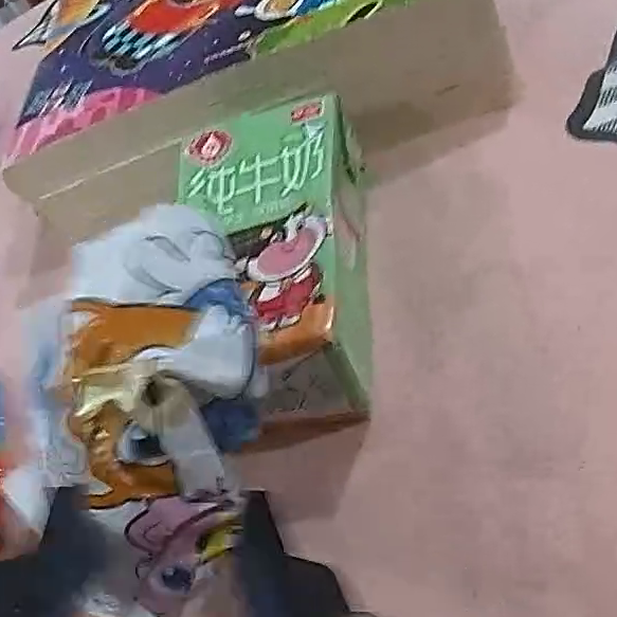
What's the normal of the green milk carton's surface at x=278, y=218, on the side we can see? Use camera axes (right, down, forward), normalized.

x=-0.33, y=-0.57, z=-0.75

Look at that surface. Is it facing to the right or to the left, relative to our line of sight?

Left.

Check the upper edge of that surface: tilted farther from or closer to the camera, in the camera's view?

Farther.

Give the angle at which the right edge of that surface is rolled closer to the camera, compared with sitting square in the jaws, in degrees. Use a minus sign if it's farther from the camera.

30

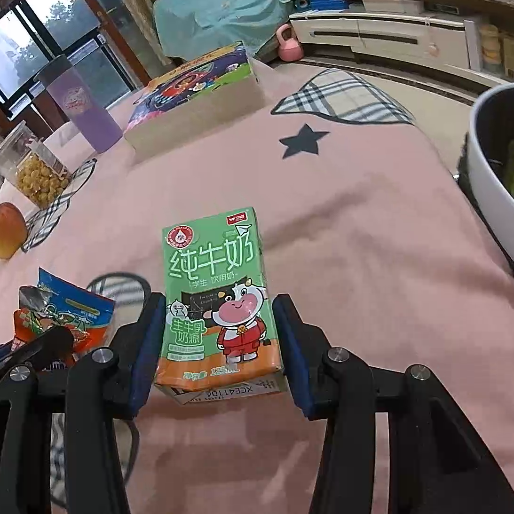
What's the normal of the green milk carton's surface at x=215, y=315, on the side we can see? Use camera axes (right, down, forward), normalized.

x=-0.18, y=-0.54, z=-0.82

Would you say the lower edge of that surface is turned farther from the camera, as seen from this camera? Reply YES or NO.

NO

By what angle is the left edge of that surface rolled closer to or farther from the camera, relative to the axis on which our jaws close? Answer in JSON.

{"direction": "farther", "degrees": 17}

